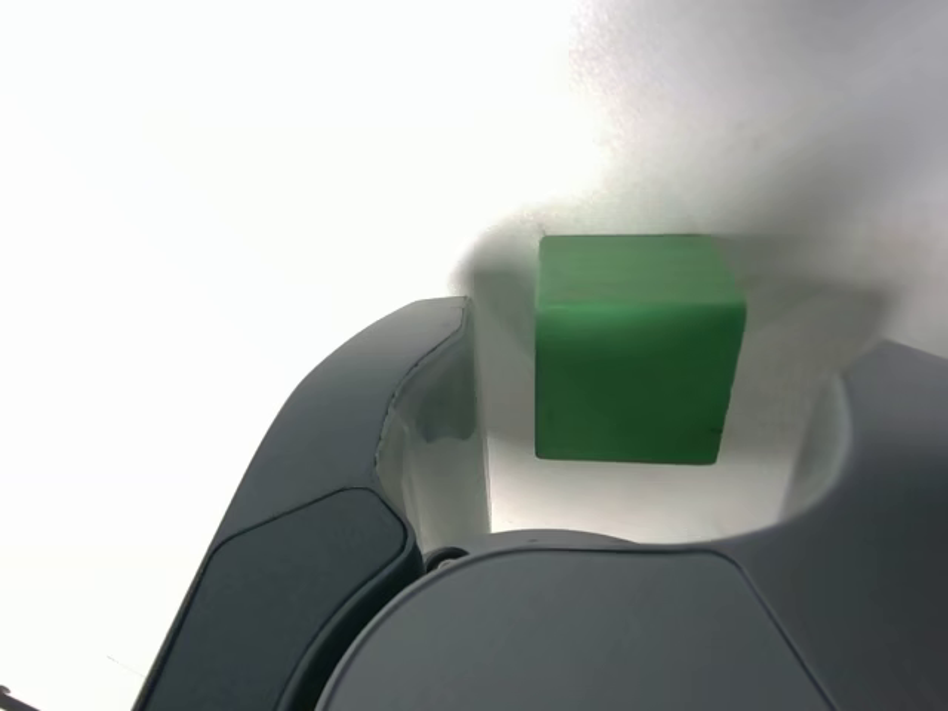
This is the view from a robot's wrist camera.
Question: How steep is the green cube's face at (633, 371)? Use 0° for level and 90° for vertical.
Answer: 4°

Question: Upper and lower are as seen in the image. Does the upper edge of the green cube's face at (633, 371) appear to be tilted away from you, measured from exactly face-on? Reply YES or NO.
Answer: NO

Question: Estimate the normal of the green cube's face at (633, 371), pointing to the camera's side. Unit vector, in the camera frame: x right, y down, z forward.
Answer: x=-0.12, y=0.45, z=-0.89

